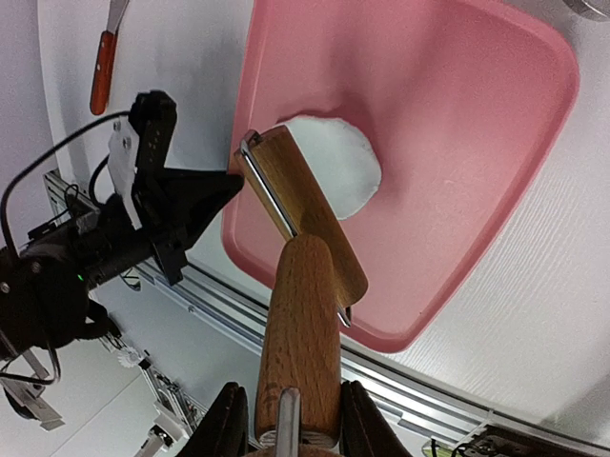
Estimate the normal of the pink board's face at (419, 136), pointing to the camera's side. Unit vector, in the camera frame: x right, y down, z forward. [-0.49, 0.46, -0.74]
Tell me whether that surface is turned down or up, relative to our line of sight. Down
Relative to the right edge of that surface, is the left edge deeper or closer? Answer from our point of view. Deeper
